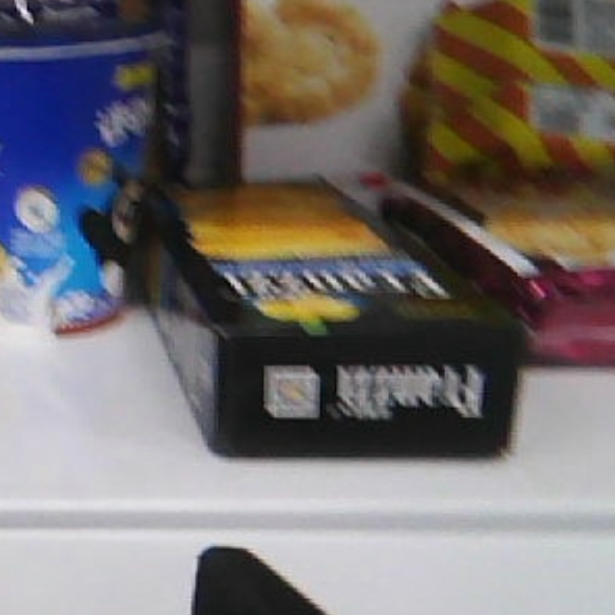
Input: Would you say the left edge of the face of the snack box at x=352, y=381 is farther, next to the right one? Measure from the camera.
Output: no
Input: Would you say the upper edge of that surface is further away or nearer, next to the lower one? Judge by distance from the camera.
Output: nearer
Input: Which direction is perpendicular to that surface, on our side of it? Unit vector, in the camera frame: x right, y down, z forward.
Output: (0.26, 0.21, -0.94)
